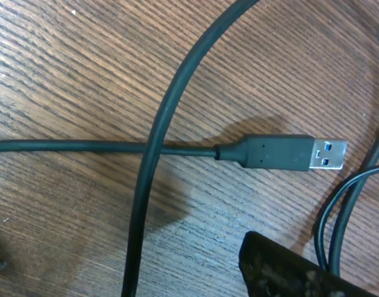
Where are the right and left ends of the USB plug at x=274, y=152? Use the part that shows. x=346, y=155 and x=215, y=151
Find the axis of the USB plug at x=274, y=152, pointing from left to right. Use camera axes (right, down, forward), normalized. [0.99, 0.03, 0.14]
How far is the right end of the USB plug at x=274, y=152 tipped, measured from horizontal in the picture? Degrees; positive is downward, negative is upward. 2
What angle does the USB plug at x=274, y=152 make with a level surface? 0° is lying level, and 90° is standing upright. 20 deg
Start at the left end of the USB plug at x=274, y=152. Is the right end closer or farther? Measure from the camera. farther
